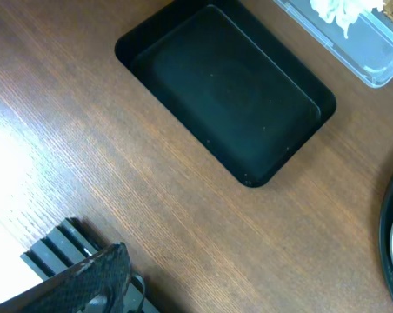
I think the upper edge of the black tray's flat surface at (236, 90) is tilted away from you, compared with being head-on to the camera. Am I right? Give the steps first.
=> Normal (right, down, forward): (-0.07, -0.19, -0.98)
Result: Yep
